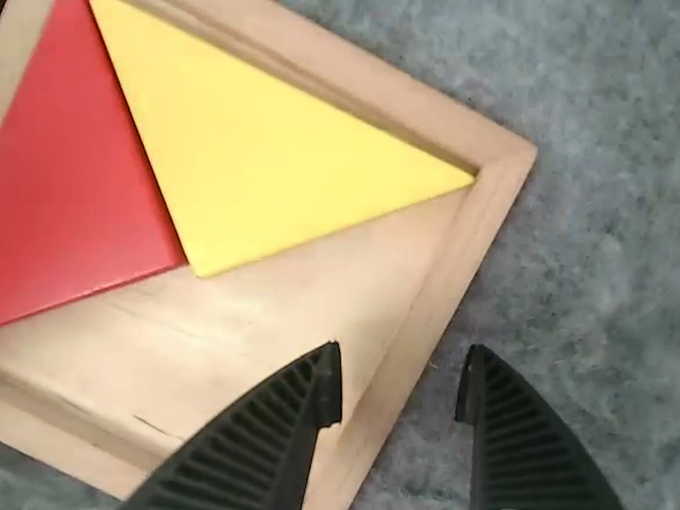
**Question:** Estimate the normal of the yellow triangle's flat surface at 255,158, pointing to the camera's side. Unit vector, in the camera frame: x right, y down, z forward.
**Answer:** (-0.07, 0.03, -1.00)

